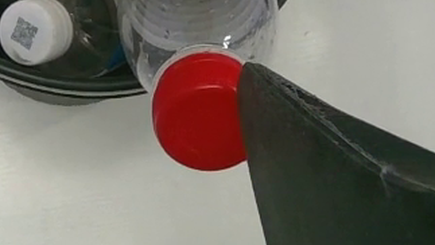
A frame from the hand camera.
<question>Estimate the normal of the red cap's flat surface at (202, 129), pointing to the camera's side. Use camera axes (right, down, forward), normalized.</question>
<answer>x=0.05, y=0.51, z=-0.86</answer>
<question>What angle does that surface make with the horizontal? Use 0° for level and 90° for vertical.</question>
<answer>38°.</answer>
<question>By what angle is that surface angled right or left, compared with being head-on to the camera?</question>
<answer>2° right.</answer>
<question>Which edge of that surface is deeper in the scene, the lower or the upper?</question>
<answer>Lower.</answer>
